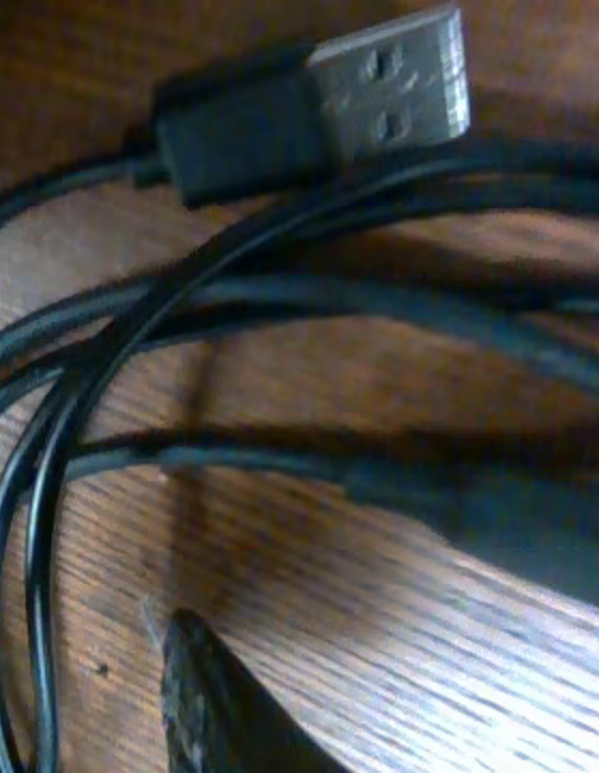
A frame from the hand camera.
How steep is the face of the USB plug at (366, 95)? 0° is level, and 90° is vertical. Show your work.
Normal (right, down, forward): x=0.02, y=0.41, z=-0.91
Up: x=-0.07, y=0.22, z=-0.97
Result: 12 degrees
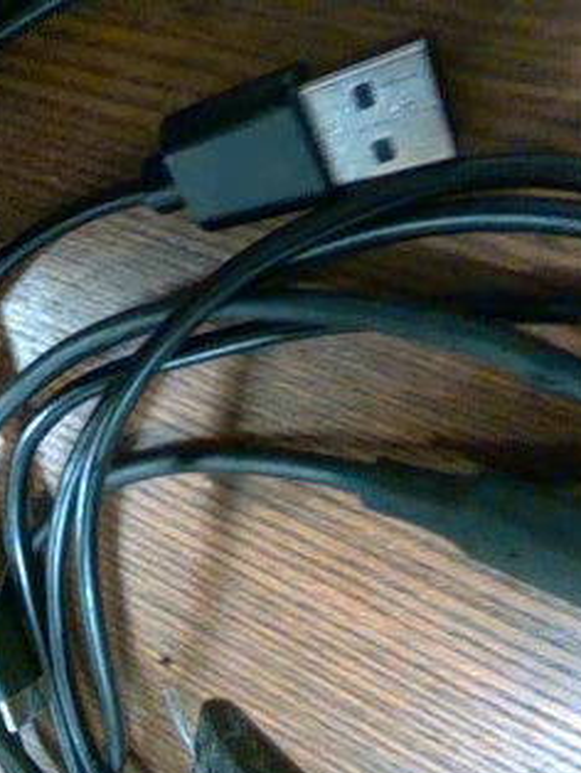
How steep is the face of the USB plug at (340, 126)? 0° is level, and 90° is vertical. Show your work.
Normal (right, down, forward): x=-0.18, y=0.43, z=-0.89
Up: x=-0.31, y=0.27, z=-0.91
Result: 12 degrees
